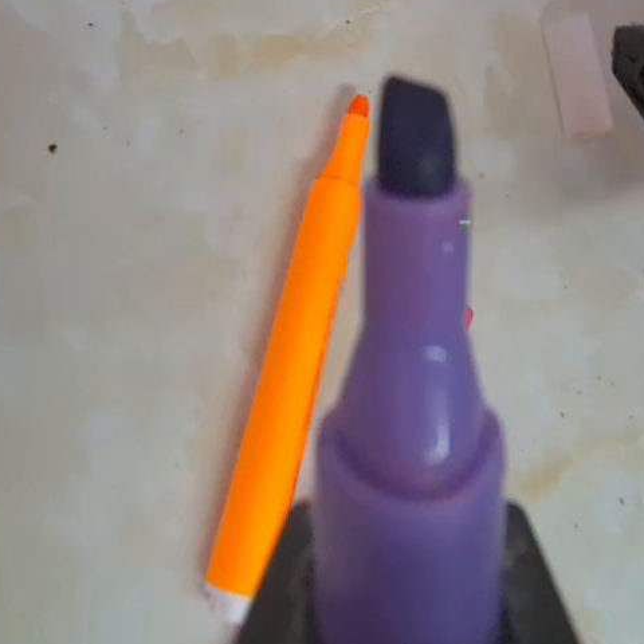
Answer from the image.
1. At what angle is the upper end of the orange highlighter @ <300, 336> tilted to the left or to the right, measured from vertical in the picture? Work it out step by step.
Ends: upper <363, 97>; lower <226, 617>
Result: 15° right
